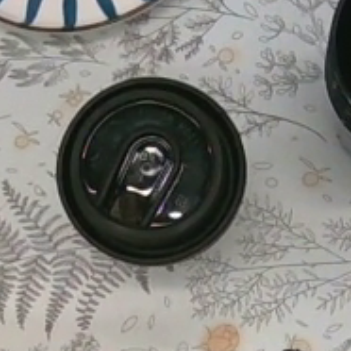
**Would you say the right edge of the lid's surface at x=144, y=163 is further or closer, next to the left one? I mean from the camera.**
Closer

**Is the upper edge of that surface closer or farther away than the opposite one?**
Farther away

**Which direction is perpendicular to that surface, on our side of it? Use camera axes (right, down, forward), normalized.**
(-0.11, -0.16, -0.98)

